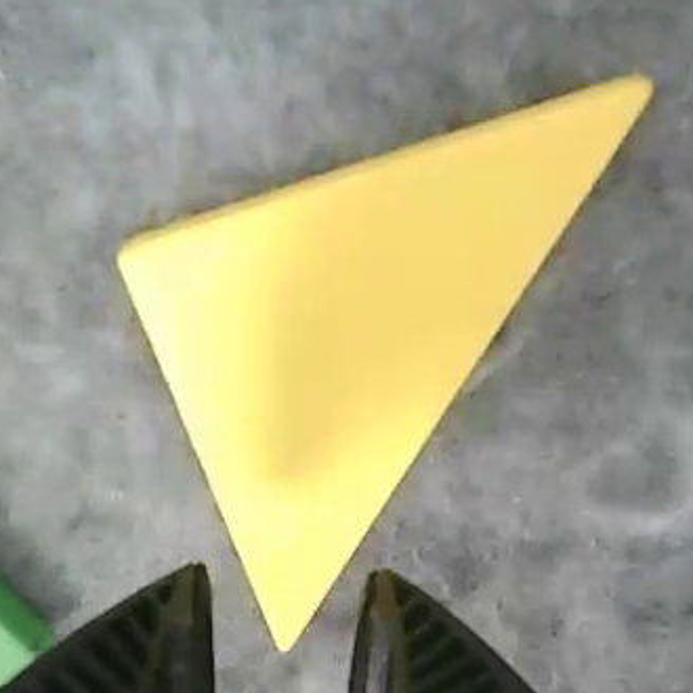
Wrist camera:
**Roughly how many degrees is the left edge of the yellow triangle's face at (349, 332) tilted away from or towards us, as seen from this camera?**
3 degrees towards

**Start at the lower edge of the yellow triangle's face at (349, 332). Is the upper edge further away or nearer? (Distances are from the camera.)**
nearer

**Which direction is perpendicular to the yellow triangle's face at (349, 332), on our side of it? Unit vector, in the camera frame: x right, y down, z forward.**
x=0.04, y=0.38, z=-0.93

